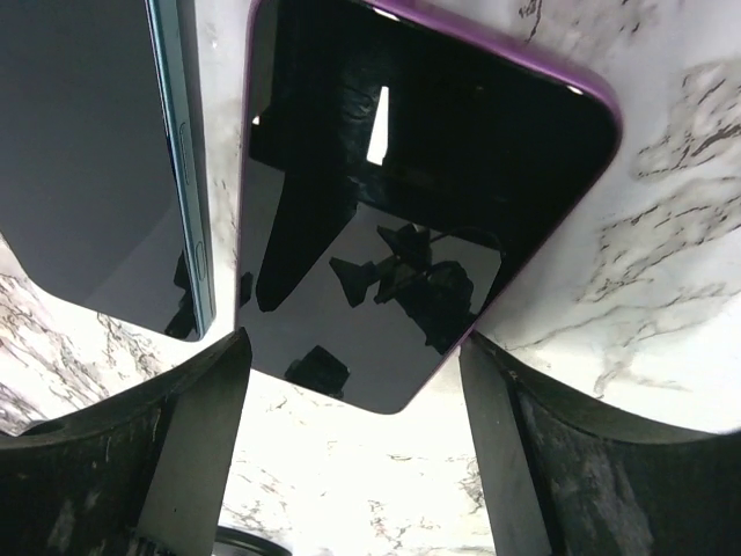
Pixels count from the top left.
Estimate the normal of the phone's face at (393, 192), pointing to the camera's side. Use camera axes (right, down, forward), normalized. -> (-0.19, 0.73, -0.65)
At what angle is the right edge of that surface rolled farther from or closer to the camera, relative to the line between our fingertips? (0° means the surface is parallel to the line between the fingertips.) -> closer by 11°
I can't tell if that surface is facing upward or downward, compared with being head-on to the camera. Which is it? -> down
